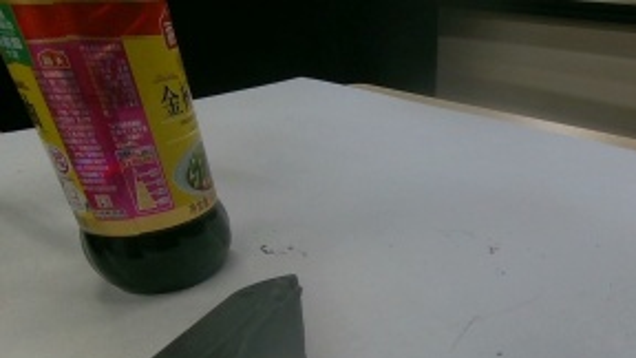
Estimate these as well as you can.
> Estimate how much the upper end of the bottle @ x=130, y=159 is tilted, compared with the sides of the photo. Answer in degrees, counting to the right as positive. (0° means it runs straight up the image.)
-20
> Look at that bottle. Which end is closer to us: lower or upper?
Upper.
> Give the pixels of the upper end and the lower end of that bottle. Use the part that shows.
x=71, y=1 and x=177, y=290
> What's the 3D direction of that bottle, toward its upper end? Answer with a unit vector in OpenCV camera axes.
(-0.14, -0.94, -0.30)
